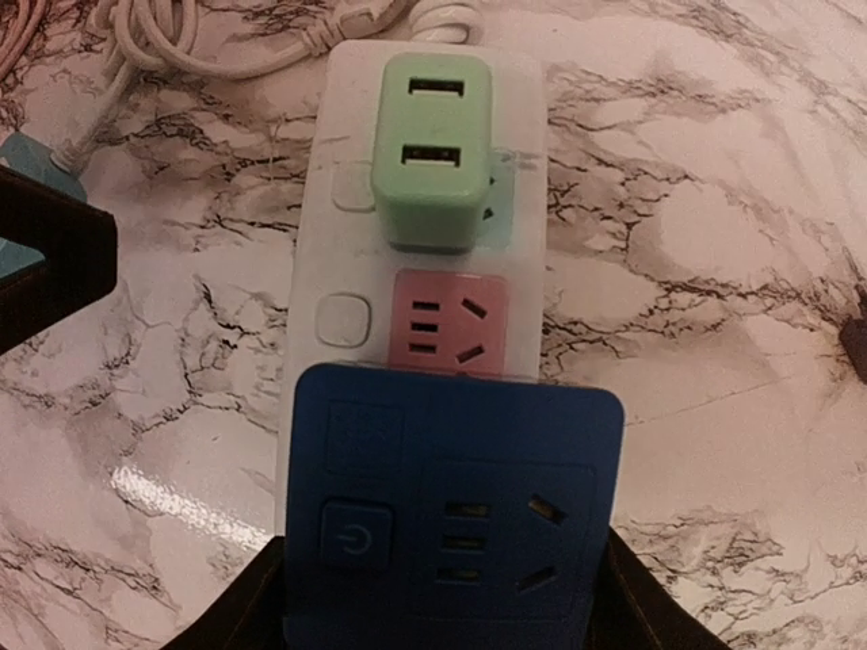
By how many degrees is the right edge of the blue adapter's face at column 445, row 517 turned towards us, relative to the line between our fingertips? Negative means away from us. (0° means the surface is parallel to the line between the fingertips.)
-1
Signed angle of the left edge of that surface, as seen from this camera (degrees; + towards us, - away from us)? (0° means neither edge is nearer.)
4
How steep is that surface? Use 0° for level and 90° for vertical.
1°
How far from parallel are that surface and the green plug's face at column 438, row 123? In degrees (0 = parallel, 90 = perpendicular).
2°
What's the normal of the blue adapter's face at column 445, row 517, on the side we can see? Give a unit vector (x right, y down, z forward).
[0.03, -0.07, -1.00]
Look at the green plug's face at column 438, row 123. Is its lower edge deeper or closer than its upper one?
closer
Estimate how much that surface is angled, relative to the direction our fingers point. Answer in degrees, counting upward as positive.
31
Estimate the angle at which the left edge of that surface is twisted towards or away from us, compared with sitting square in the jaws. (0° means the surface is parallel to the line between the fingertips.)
1° away from us
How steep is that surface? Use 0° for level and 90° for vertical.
1°
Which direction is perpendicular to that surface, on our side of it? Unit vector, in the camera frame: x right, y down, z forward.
[0.00, -0.09, -1.00]
